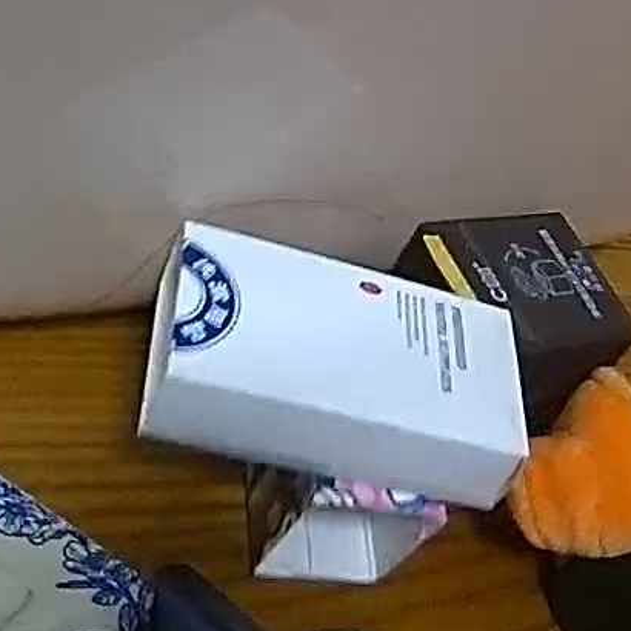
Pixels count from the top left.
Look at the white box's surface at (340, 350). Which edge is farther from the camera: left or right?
Right.
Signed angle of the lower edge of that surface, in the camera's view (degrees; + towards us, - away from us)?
38
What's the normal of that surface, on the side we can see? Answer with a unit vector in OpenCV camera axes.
(0.34, -0.60, -0.72)
